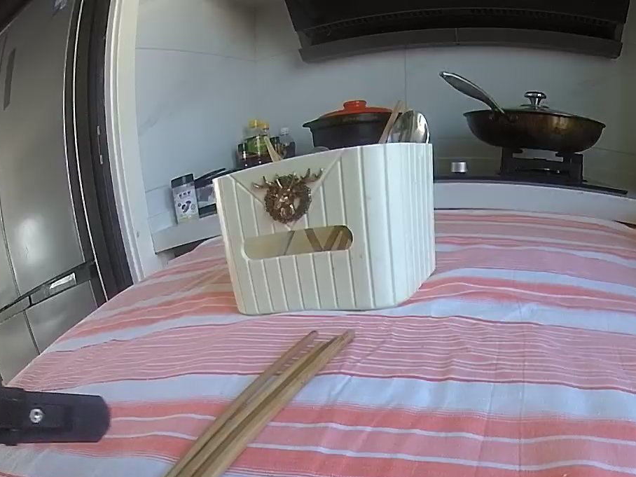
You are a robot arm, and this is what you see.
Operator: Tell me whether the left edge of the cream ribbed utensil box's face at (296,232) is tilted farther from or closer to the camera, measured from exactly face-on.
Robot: farther
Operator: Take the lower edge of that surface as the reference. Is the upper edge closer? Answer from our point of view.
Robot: yes
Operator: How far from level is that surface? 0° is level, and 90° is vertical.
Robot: 89 degrees
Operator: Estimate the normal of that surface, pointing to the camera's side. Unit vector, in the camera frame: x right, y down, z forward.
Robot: (-0.45, 0.22, -0.87)
